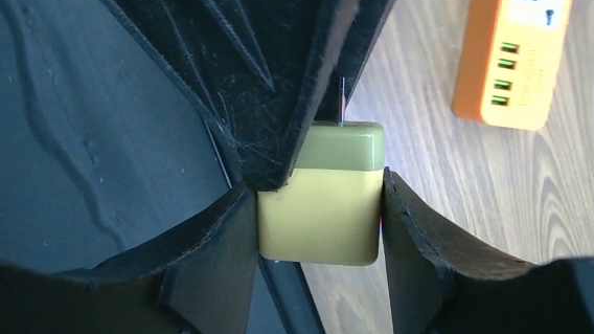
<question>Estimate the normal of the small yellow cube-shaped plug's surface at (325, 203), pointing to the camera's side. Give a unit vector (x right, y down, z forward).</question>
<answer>[-0.20, 0.20, -0.96]</answer>
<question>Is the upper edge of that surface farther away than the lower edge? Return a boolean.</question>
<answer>False</answer>
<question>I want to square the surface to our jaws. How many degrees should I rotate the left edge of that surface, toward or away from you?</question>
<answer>Turn it toward me by 6°.</answer>
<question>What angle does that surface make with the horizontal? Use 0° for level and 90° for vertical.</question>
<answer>23°.</answer>
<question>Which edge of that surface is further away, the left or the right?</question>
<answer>The left edge.</answer>
